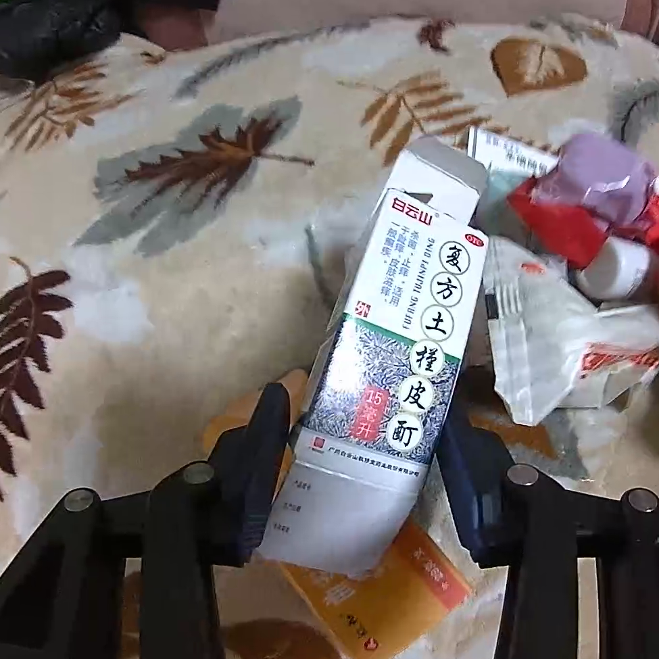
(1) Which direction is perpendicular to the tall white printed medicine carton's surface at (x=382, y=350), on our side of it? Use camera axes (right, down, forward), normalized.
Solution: x=0.15, y=-0.16, z=-0.98
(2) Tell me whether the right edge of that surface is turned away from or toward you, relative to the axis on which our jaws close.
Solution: away
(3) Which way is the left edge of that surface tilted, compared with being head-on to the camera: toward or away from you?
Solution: toward
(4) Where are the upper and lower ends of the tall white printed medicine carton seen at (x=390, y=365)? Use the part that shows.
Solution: (x=448, y=146) and (x=323, y=579)
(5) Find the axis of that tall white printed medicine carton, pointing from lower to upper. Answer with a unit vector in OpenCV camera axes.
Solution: x=0.31, y=-0.93, z=0.21
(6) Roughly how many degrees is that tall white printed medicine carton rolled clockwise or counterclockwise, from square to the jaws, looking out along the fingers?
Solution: CW by 20 degrees
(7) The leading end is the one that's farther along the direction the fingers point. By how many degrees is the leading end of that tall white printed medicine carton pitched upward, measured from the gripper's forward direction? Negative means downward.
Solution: 55
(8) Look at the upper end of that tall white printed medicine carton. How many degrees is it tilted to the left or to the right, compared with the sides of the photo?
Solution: right by 16 degrees
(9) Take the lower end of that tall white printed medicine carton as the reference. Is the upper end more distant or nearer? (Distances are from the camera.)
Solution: more distant
